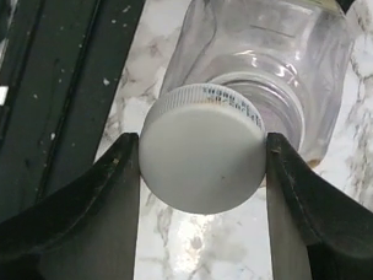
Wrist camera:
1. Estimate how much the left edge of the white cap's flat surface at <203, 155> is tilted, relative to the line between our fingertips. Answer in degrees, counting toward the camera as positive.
-1
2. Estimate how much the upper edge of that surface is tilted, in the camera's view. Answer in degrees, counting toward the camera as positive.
33
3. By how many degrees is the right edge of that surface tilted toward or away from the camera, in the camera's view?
3 degrees toward
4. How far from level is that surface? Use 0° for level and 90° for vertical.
19 degrees
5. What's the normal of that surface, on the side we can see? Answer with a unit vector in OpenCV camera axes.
[-0.08, 0.51, -0.86]
